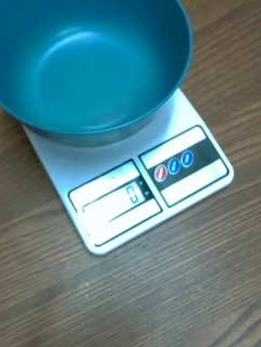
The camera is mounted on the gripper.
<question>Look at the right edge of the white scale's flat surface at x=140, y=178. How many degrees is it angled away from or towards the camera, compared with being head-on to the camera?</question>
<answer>7° away</answer>
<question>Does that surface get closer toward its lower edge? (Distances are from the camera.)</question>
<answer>yes</answer>
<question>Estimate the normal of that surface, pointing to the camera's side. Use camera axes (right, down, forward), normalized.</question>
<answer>(0.08, -0.26, -0.96)</answer>
